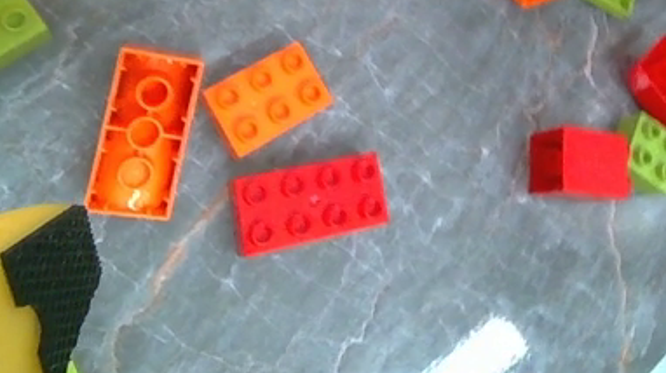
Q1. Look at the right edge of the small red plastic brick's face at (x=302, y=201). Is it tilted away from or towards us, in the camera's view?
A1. Away from us.

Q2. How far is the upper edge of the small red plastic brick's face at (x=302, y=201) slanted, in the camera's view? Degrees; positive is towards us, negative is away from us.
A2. -2

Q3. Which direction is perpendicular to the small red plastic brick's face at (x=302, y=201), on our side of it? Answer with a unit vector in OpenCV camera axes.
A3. [0.25, -0.06, -0.97]

